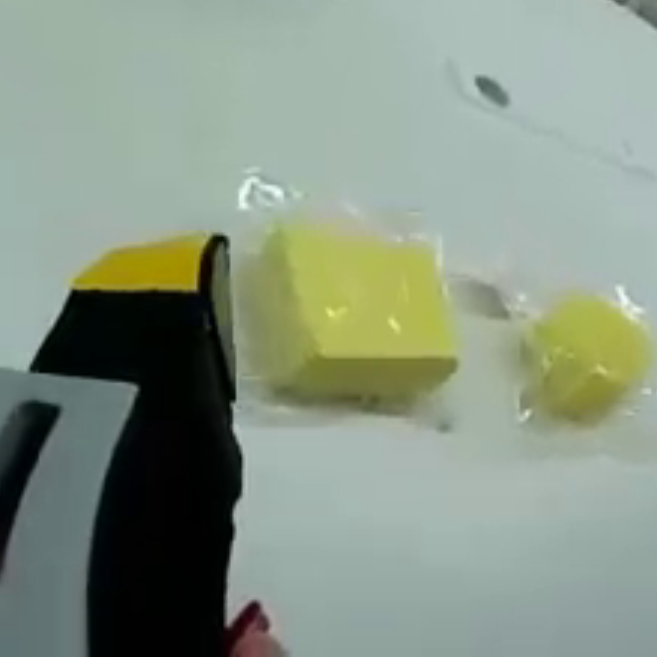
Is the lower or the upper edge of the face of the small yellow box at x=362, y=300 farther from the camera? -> Upper
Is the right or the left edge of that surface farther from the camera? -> Right
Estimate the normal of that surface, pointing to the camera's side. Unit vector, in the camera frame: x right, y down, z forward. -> (0.46, -0.46, -0.76)
